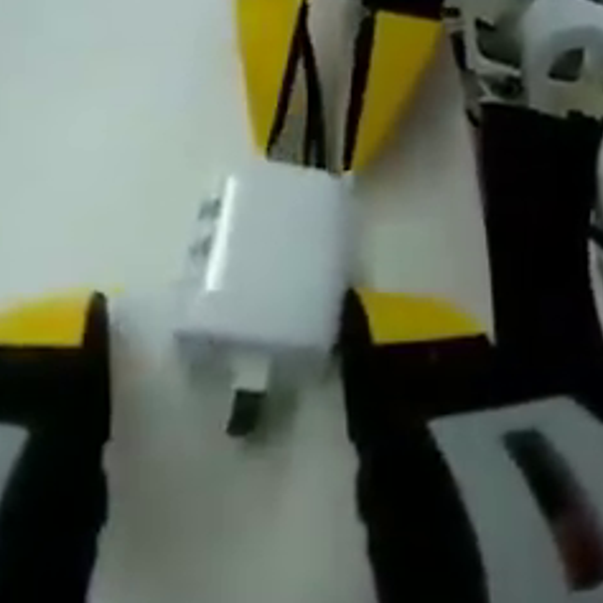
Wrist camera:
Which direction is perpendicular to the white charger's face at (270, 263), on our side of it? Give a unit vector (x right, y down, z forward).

x=0.20, y=-0.39, z=-0.90

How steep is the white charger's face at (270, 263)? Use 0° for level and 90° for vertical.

2 degrees

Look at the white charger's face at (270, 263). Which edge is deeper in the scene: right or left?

the right edge

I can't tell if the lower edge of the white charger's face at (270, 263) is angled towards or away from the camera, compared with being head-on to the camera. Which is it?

towards

